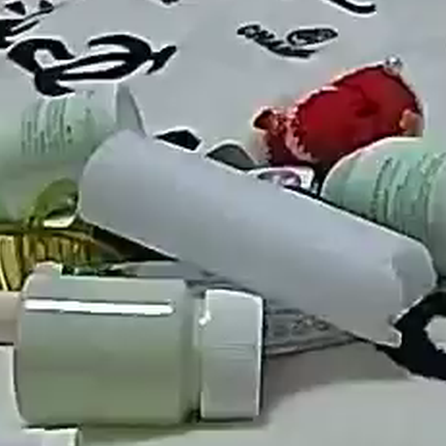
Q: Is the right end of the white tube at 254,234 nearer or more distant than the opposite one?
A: Nearer
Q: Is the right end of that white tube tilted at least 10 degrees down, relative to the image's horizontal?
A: Yes
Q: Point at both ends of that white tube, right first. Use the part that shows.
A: 424,304 and 84,166
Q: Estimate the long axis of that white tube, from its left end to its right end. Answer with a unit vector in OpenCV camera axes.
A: x=0.79, y=0.32, z=-0.53
